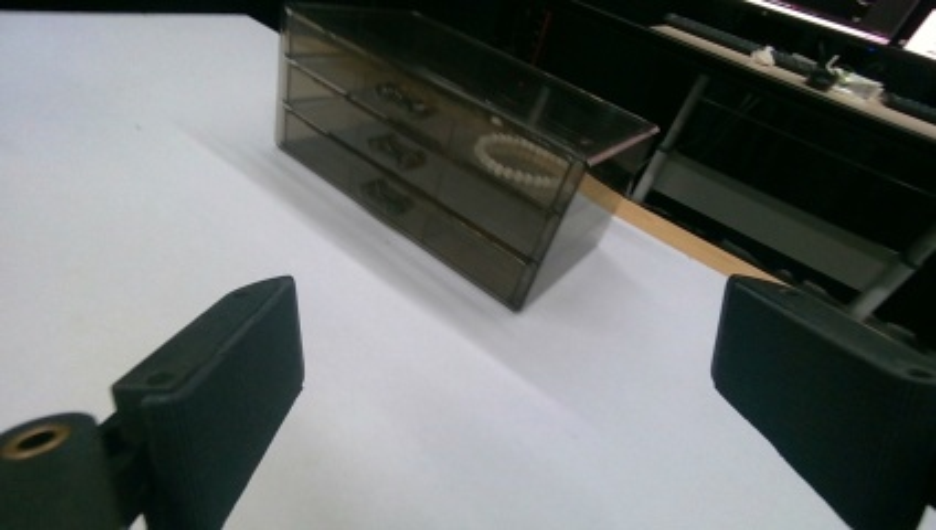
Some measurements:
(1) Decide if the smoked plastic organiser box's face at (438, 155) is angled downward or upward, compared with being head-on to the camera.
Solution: Down
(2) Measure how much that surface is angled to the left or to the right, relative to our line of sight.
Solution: Left by 38°
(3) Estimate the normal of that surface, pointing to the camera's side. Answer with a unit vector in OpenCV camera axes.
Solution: x=-0.56, y=0.33, z=-0.76
